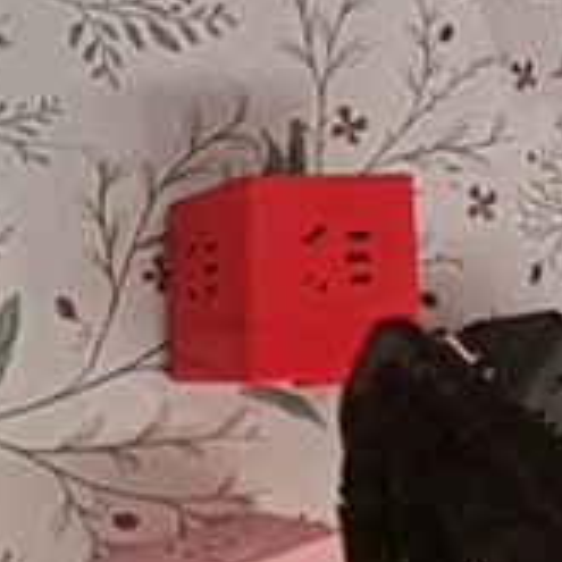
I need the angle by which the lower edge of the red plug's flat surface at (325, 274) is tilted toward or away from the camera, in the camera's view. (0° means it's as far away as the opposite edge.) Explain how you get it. Normal (right, down, forward): x=0.45, y=-0.09, z=-0.89
Result: Toward by 6 degrees
